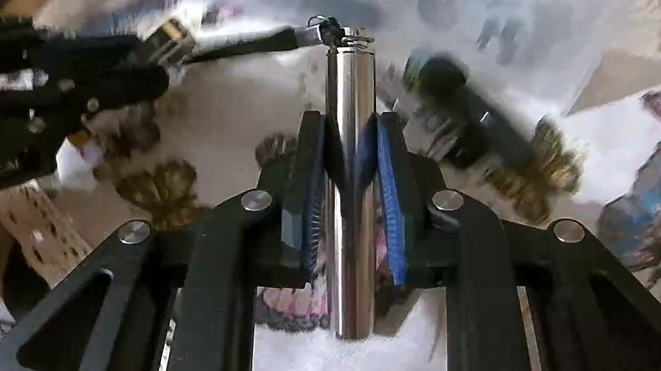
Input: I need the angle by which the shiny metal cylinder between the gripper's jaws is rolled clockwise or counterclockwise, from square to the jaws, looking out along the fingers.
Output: counterclockwise by 1°
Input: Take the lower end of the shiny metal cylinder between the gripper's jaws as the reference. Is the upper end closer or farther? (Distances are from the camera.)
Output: closer
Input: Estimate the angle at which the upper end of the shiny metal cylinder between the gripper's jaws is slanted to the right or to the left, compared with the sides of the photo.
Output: 0°
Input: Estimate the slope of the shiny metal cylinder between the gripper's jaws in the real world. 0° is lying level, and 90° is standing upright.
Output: 29°
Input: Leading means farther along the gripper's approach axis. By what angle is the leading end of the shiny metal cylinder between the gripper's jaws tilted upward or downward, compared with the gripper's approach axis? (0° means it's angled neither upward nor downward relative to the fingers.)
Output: upward by 61°
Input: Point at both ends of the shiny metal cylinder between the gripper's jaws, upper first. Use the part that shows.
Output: [350, 40] and [352, 339]
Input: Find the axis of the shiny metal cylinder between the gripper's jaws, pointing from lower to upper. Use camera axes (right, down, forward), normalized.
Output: x=-0.01, y=-0.99, z=-0.14
